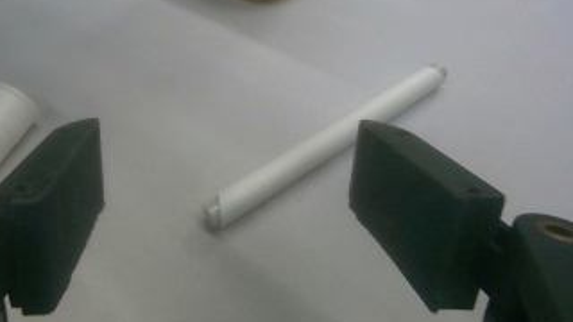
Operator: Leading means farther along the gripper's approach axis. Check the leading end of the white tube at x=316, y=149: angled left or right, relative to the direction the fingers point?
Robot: right
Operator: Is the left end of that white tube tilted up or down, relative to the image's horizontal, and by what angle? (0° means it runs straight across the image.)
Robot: down by 33°
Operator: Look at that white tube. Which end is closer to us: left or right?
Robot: left
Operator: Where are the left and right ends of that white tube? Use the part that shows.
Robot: x=205, y=219 and x=443, y=67
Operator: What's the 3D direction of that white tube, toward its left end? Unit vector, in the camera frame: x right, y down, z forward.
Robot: x=-0.73, y=0.47, z=-0.49
